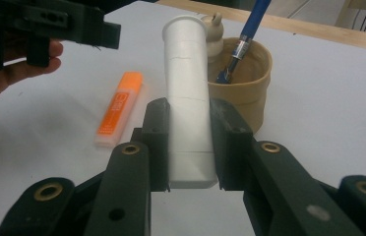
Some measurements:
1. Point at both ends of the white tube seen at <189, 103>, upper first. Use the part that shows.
<184, 15> and <192, 187>
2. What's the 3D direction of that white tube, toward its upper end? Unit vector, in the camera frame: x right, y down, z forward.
[-0.03, -0.90, 0.43]
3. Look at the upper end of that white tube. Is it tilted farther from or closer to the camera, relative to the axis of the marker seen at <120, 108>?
Closer
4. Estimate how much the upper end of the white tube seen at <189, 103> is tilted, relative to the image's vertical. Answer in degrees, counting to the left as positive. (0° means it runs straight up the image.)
3
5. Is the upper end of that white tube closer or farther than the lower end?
Farther
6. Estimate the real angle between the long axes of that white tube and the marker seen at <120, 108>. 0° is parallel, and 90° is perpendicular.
18 deg
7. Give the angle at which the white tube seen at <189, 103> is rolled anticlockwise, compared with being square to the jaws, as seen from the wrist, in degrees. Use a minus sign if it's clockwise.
1
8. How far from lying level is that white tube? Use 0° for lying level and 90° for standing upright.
19 deg
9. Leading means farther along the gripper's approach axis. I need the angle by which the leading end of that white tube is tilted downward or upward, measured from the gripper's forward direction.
Up by 46 deg
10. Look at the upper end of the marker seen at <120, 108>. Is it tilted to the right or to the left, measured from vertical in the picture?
Right
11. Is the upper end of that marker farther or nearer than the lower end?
Farther
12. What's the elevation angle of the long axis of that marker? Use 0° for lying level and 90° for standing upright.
3 deg
